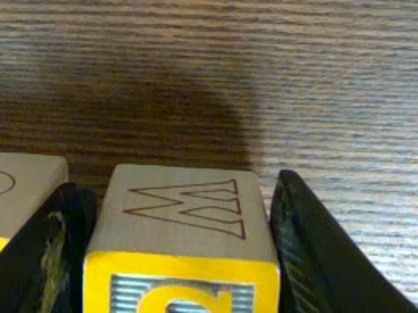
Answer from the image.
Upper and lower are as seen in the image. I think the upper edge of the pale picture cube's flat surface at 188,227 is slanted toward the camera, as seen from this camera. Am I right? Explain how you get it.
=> Normal (right, down, forward): (0.06, -0.90, -0.44)
Result: No.
